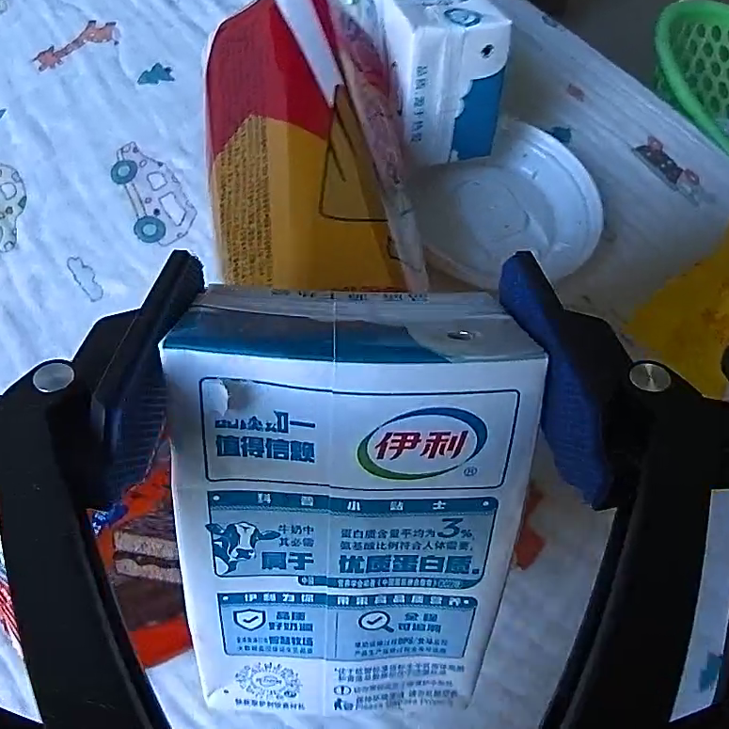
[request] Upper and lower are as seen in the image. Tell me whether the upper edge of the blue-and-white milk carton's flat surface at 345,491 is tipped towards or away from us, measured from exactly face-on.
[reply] towards us
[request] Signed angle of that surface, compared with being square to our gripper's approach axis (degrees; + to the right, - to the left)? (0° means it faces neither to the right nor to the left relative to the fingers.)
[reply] 0
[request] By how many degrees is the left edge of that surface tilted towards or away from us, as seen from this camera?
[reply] 0°
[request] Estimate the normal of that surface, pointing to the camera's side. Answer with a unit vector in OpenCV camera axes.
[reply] [0.04, 0.32, -0.95]
